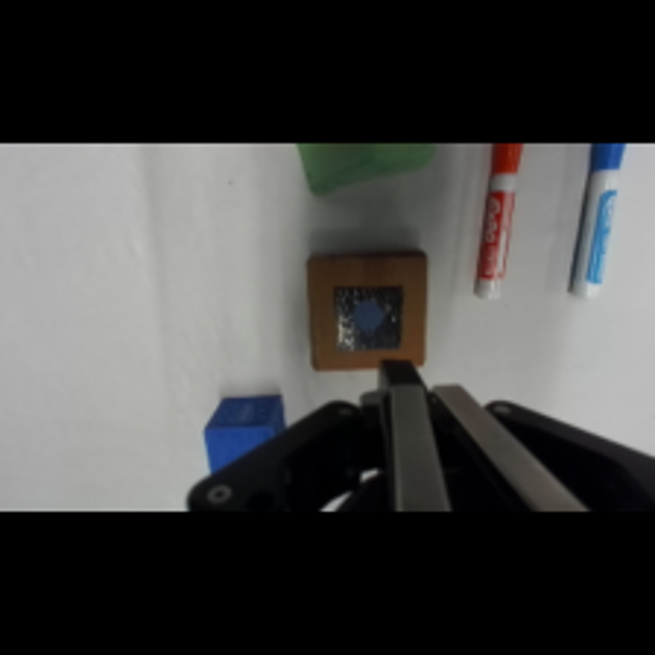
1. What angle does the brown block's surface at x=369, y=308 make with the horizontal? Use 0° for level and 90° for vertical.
4°
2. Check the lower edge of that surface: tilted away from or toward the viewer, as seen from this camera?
away from the viewer
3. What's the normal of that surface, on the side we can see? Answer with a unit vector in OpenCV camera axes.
(0.06, 0.26, -0.96)
